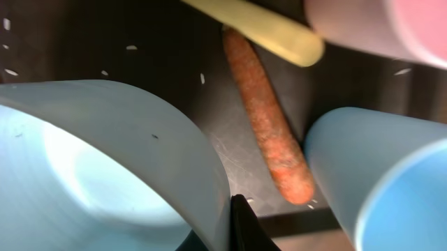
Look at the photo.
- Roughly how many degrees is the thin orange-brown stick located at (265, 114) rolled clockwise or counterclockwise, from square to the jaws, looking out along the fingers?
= CCW by 26°.
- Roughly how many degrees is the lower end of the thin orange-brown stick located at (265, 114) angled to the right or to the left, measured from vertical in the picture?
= Right by 23°.
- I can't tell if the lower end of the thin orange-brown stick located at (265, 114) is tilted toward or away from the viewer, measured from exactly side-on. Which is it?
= Away.
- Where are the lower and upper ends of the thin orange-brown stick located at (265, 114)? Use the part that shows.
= (303, 203) and (228, 28)
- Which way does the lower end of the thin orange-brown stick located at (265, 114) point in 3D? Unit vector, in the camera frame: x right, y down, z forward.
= (0.42, 0.89, 0.19)
